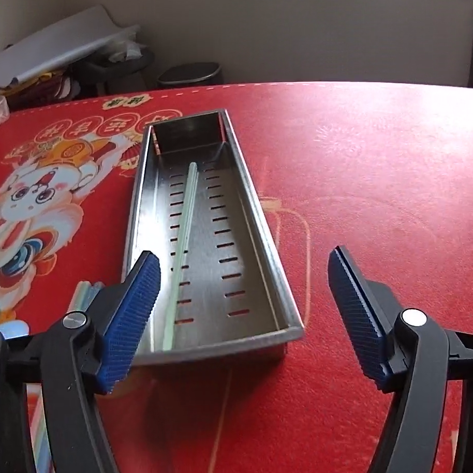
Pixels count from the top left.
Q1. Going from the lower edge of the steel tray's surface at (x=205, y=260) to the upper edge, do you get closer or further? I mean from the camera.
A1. Further.

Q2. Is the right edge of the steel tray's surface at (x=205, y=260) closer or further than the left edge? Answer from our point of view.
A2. Closer.

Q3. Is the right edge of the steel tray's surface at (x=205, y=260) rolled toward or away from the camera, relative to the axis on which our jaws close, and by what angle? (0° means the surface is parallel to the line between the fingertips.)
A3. 6° toward.

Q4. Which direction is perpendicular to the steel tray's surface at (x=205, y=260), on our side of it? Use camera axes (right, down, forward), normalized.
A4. (-0.11, -0.69, -0.71)

